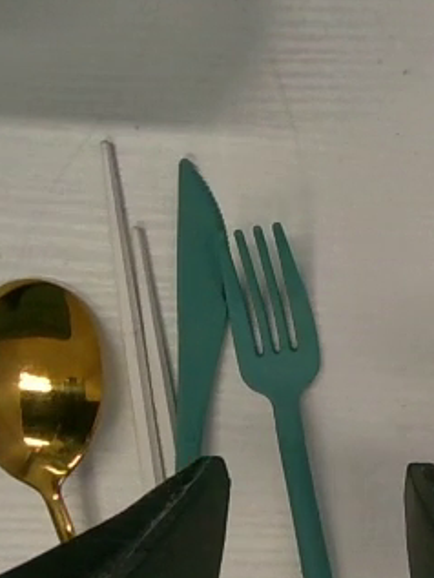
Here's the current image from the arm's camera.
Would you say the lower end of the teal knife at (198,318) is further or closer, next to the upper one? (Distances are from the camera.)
Further
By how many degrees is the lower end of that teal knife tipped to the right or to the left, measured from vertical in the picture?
To the left by 2 deg
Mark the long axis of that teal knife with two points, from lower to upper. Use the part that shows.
(192,469) and (205,161)
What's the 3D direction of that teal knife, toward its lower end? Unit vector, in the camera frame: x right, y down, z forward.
x=-0.06, y=0.99, z=0.11
